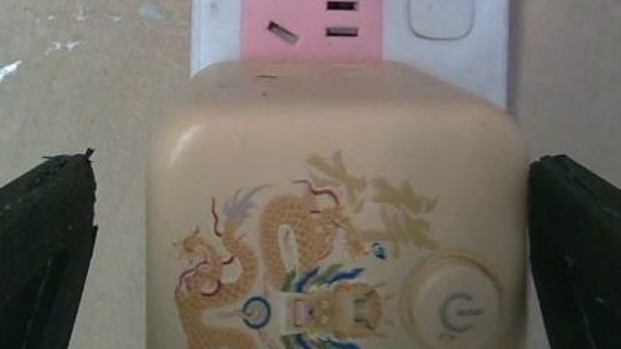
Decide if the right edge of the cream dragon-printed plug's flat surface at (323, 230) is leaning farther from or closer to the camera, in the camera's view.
Farther from the camera.

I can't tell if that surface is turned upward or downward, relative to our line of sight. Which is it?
Downward.

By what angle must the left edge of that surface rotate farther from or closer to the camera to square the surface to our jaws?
Turn it farther from the camera by 7°.

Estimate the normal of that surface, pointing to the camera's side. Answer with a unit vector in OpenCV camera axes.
(0.12, 0.20, -0.97)

